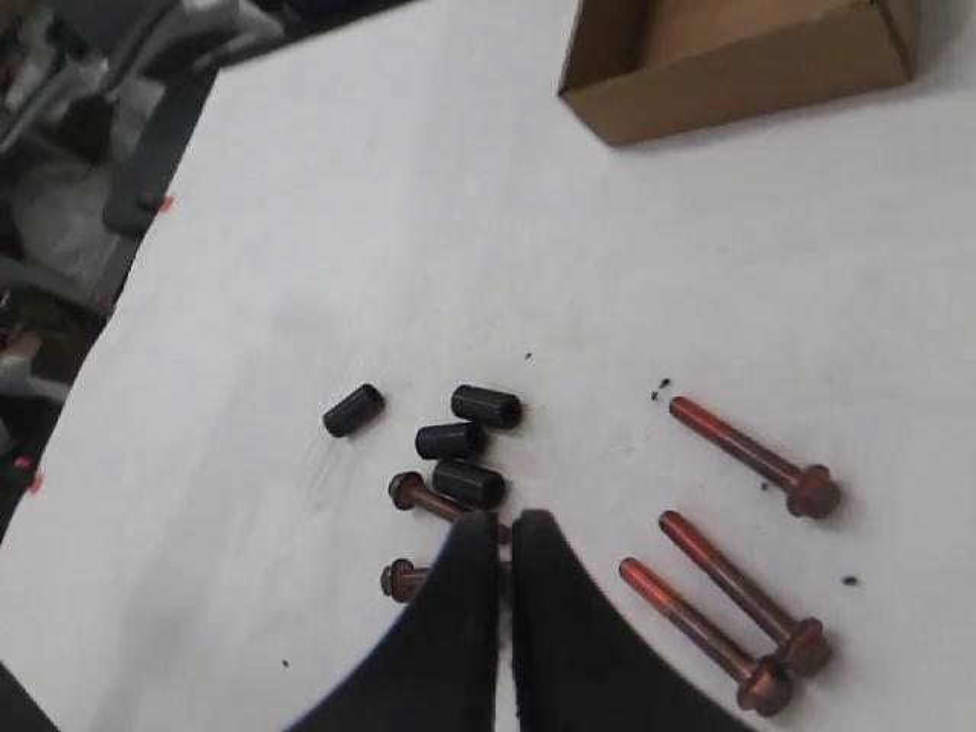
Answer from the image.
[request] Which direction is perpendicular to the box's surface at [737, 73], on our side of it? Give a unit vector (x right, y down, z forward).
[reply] x=-0.19, y=0.96, z=-0.22
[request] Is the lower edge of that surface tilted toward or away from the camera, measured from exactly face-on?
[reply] Away
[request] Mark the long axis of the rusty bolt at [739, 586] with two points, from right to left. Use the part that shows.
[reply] [823, 667] and [663, 513]
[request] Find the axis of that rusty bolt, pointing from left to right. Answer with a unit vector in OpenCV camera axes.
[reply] x=0.48, y=0.48, z=-0.74
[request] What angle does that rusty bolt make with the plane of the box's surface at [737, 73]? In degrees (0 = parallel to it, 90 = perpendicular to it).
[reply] 32°
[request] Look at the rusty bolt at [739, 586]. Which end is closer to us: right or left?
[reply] Right
